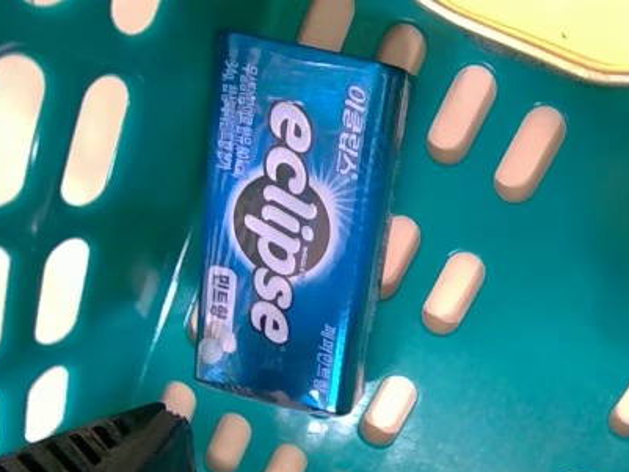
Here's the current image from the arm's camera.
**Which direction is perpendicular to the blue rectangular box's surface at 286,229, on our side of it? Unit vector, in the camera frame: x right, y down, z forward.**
x=-0.34, y=0.12, z=-0.93

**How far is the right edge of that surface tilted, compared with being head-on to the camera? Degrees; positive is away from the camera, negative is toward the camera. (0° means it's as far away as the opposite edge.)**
-23

